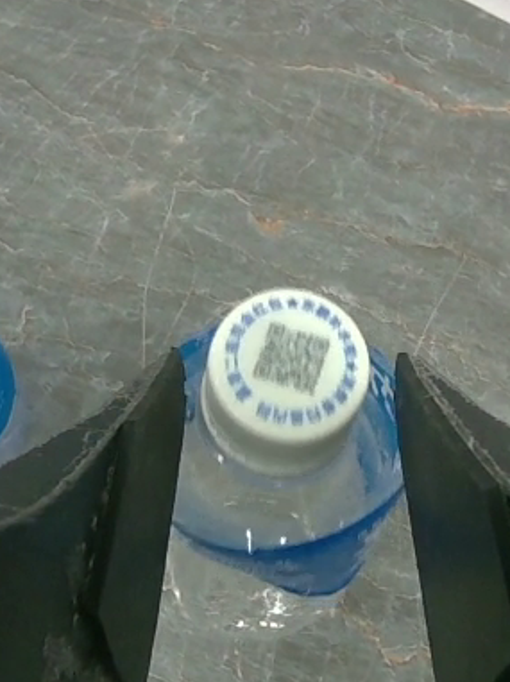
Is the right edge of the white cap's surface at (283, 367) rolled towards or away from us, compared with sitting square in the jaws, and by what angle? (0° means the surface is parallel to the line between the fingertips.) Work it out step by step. Normal (right, down, forward): [0.04, -0.31, -0.95]
Line between the fingertips: [1.00, 0.00, -0.06]
Result: 6 degrees away
